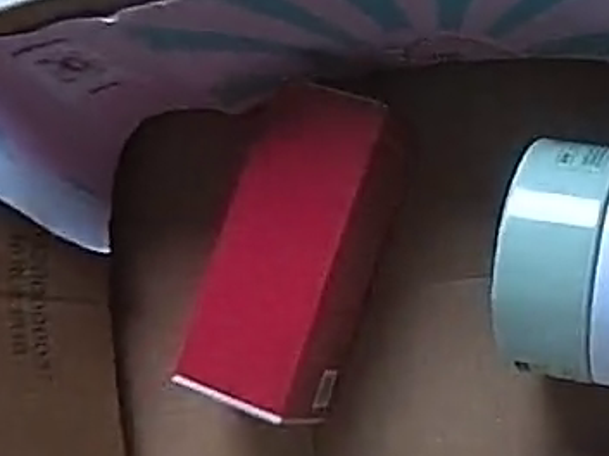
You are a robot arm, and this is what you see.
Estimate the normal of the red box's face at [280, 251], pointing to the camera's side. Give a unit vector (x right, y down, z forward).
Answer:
[-0.33, -0.17, -0.93]
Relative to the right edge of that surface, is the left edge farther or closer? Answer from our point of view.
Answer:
farther
